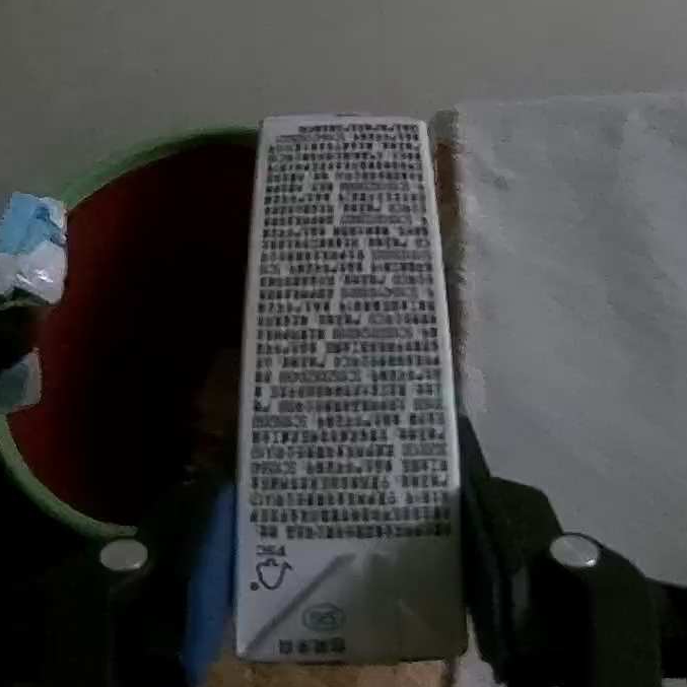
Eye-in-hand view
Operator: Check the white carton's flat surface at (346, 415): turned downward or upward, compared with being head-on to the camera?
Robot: up
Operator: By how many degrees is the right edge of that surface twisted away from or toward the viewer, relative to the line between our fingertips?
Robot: 0°
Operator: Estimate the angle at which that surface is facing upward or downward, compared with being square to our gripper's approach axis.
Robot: up by 42°
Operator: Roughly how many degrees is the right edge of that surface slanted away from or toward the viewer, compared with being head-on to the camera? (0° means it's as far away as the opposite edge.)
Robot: 0°
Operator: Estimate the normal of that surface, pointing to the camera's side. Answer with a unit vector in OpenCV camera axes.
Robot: [0.00, -0.37, -0.93]
